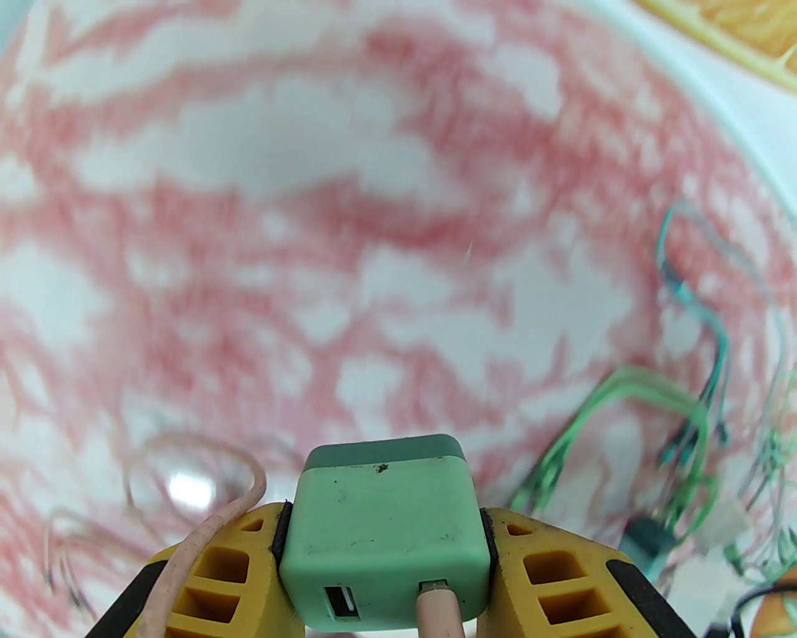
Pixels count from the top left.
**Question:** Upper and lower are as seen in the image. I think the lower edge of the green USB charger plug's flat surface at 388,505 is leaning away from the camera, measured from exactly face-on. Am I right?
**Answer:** No.

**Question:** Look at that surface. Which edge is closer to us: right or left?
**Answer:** Right.

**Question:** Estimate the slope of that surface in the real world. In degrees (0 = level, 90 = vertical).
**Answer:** 85°.

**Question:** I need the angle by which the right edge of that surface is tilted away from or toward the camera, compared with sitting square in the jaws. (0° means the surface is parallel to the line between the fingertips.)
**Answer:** Toward by 8°.

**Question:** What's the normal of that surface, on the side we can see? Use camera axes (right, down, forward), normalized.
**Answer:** x=-0.11, y=-0.96, z=-0.27

